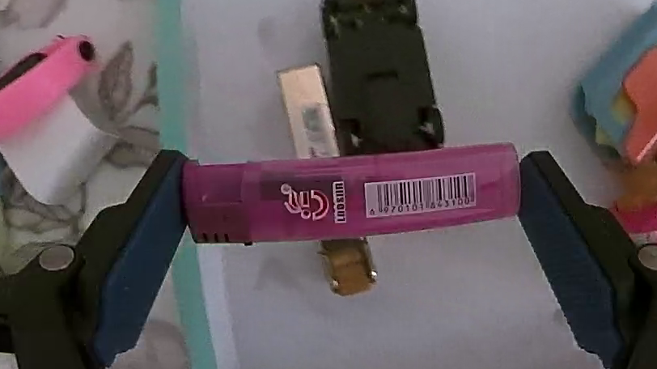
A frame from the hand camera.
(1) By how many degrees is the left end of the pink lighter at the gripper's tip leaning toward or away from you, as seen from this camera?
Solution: 2 degrees toward me.
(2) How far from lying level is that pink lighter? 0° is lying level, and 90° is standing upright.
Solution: 3 degrees.
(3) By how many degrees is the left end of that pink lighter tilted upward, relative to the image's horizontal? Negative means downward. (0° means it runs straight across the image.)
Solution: -6
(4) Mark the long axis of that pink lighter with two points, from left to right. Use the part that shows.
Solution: <182, 209> and <520, 175>
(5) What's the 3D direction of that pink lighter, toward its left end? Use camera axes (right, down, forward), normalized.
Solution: (-1.00, 0.09, 0.01)
